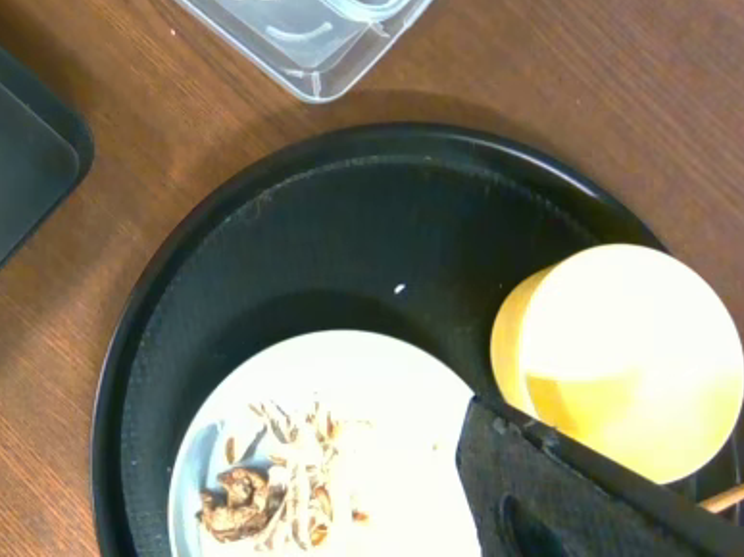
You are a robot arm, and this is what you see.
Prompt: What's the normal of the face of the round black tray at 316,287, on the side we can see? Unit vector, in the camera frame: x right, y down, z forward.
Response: x=0.39, y=-0.01, z=-0.92

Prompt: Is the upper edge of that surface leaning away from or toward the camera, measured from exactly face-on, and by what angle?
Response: 0°.

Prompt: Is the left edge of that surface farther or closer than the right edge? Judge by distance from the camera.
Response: Closer.

